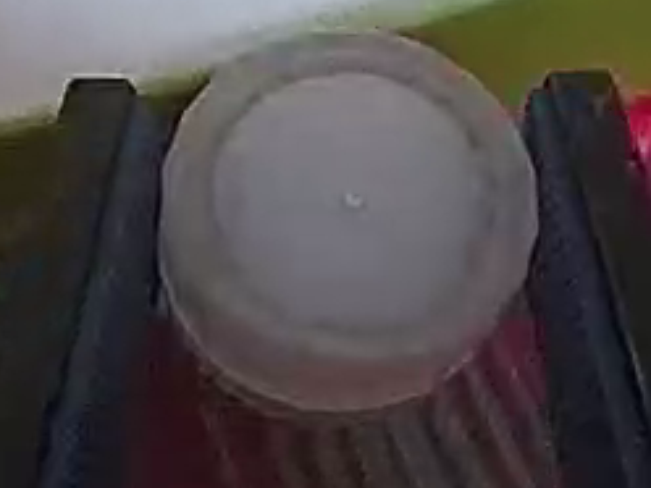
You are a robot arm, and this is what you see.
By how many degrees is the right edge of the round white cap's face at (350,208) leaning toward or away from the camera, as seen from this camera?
5° away
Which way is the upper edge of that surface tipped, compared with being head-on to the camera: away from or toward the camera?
away
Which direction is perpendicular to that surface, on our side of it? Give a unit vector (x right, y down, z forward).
x=0.07, y=-0.39, z=-0.92
